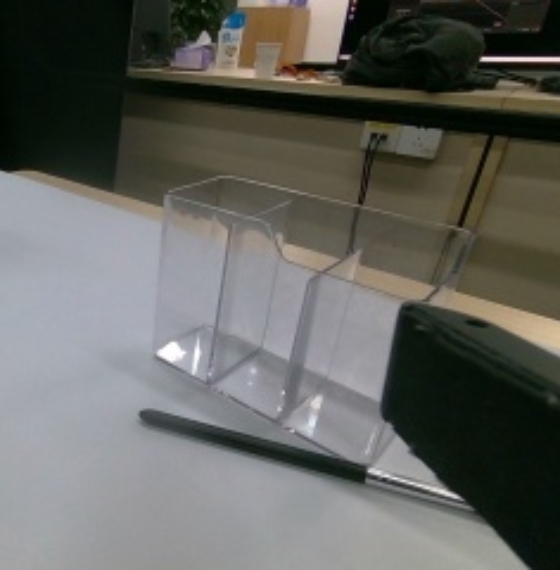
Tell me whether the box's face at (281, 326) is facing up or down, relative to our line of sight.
down
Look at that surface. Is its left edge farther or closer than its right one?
farther
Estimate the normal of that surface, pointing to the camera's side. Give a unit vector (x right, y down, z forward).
x=-0.48, y=0.30, z=-0.83
